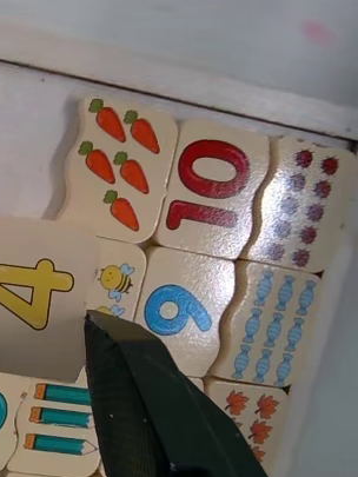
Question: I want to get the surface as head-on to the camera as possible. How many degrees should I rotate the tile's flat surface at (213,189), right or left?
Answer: Turn it left by 32°.

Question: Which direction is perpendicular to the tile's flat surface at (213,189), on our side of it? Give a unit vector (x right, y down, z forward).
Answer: (0.48, 0.08, -0.87)

